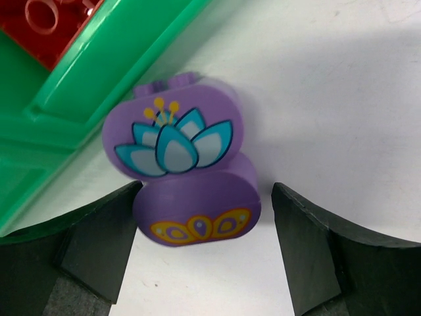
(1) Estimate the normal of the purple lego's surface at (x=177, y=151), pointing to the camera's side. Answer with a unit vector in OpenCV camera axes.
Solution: [-0.08, 0.34, -0.94]
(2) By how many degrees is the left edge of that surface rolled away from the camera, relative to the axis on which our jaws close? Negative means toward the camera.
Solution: 3
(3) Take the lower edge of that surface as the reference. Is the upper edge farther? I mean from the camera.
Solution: no
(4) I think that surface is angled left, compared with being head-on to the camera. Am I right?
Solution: yes
